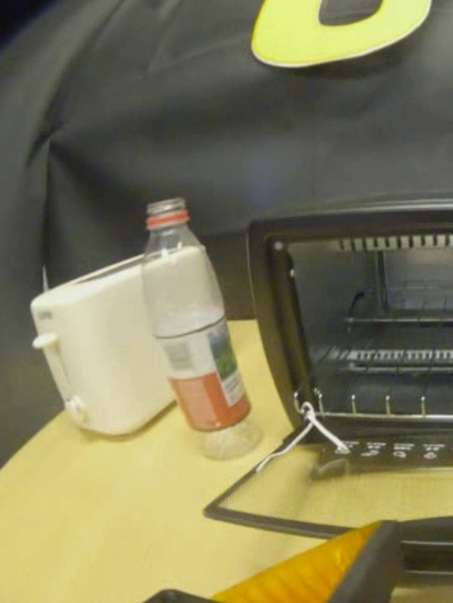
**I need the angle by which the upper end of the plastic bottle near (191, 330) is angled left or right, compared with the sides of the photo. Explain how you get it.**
Ends: upper (171, 199); lower (236, 456)
Result: Left by 14 degrees.

